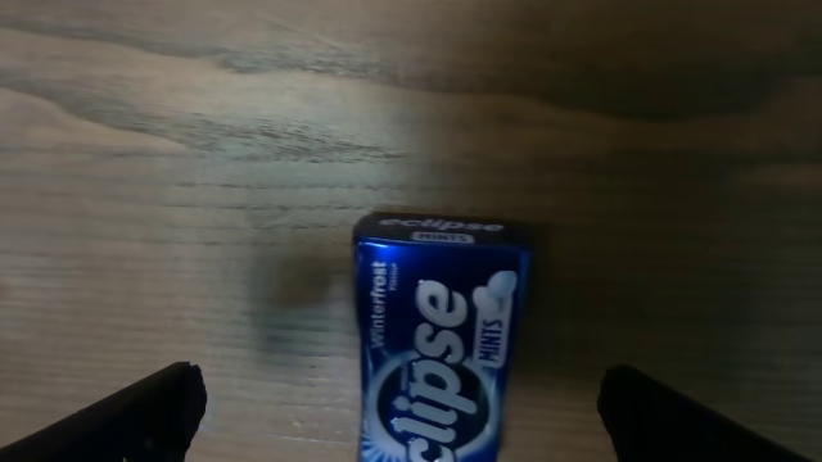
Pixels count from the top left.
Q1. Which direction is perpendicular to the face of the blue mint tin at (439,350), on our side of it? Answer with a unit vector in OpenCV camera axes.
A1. x=-0.05, y=0.24, z=-0.97

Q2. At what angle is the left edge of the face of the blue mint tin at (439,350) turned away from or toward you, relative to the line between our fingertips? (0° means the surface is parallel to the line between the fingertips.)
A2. 2° away

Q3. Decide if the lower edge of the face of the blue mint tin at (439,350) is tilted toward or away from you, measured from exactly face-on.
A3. away

